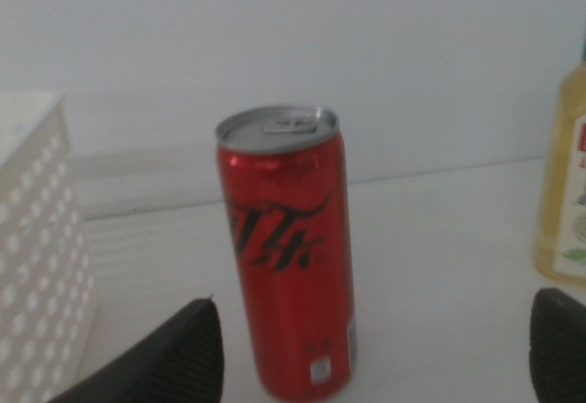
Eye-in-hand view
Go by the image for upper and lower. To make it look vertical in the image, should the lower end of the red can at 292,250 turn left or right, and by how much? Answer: Turn it 8 deg left
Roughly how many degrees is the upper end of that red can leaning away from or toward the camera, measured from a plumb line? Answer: 1 deg toward
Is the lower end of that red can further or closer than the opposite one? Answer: Further
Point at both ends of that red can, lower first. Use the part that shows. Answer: 313,401 and 272,106
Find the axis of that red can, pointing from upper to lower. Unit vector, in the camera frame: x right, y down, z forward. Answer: [0.11, 0.85, 0.52]
